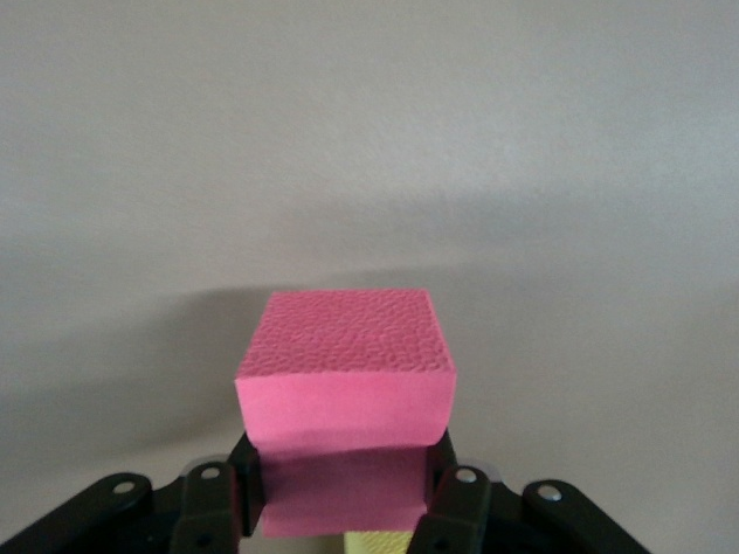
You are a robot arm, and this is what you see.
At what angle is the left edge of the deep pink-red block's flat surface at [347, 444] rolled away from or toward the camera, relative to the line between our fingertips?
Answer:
toward the camera by 3°
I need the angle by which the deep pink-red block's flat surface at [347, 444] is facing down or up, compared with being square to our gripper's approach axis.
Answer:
down by 19°
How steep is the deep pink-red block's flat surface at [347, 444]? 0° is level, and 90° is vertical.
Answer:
22°
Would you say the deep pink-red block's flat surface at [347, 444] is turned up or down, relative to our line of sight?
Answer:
down
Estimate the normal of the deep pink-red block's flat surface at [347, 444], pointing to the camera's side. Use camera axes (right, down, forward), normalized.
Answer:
[0.04, 0.41, -0.91]
